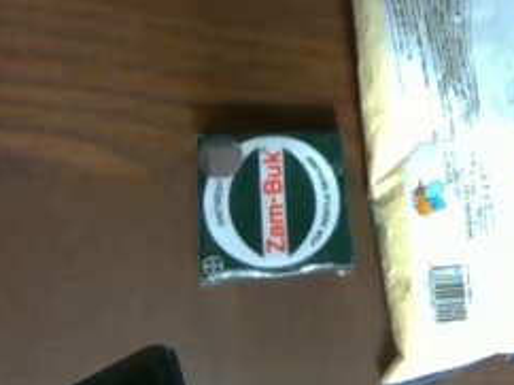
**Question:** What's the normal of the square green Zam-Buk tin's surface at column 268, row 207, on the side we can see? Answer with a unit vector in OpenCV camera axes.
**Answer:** x=0.03, y=-0.11, z=-0.99

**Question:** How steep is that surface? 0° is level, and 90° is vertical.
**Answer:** 2 deg

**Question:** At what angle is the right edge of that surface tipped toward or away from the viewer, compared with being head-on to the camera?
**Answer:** away by 3 deg

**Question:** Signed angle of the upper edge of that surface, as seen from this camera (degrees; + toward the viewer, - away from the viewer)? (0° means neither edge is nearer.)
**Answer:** -5

